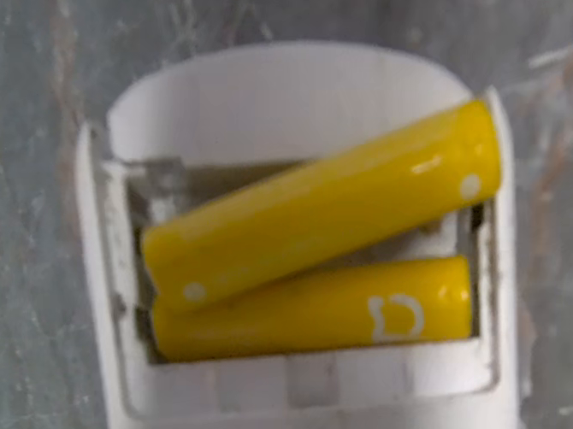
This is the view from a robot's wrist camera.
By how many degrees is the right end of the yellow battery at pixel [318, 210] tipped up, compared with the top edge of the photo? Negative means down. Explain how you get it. Ends: right [496, 138]; left [150, 279]
Result: 22
